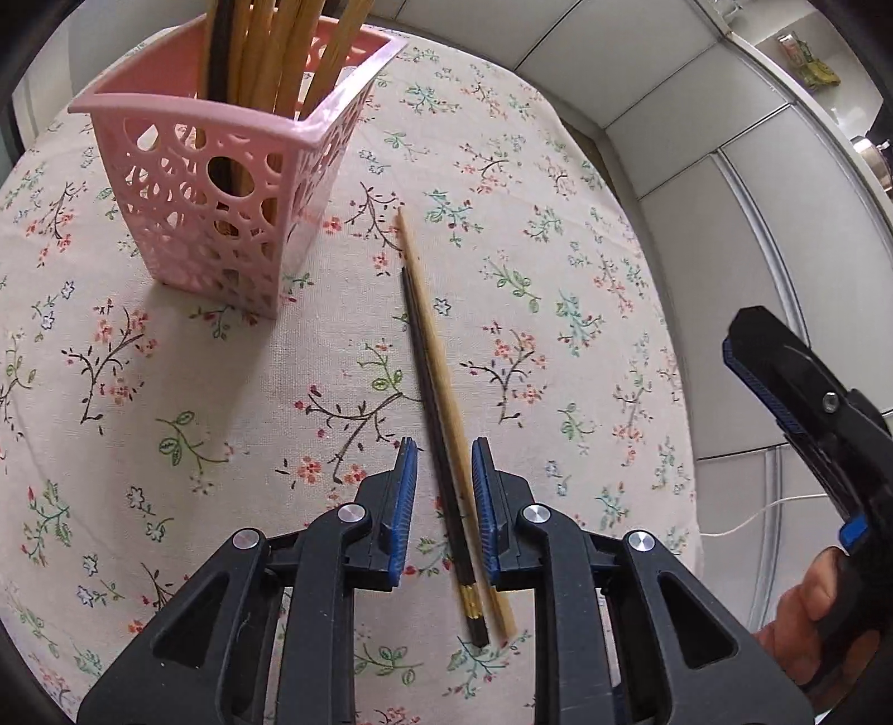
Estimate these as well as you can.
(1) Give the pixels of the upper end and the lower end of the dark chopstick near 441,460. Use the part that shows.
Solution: 404,267 and 482,648
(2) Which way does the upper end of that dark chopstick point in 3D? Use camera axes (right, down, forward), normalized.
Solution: x=-0.20, y=-0.96, z=0.21
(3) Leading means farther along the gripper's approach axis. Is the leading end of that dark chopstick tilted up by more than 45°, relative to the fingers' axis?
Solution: Yes.
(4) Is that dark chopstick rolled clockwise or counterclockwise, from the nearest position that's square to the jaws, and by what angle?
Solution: 13° counterclockwise.
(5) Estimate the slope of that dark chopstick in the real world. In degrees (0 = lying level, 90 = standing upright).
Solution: 0°.
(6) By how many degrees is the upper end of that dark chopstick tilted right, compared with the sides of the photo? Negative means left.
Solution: -12
